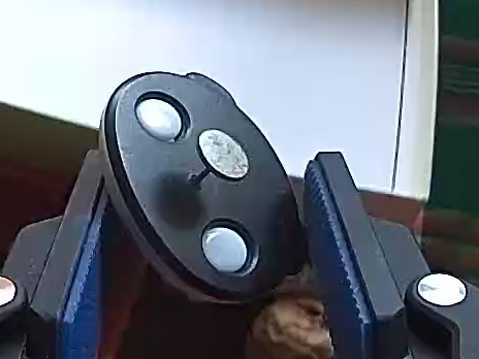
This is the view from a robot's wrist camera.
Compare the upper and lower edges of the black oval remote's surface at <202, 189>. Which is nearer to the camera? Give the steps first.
Normal (right, down, forward): (0.52, -0.42, -0.74)
Result: Lower
